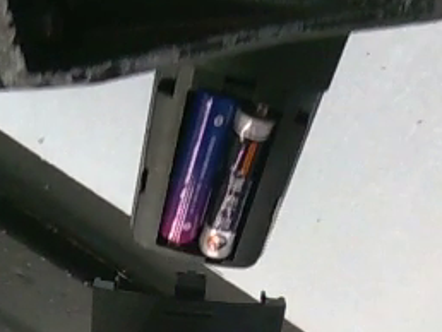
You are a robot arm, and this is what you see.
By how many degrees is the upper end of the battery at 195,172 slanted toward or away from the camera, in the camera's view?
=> toward the camera by 25°
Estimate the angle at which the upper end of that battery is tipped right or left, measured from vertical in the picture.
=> right by 15°
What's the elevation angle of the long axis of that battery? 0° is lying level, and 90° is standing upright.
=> 4°
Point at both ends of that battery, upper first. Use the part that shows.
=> 215,93 and 175,247
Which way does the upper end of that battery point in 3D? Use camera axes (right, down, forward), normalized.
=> (0.25, -0.88, -0.40)
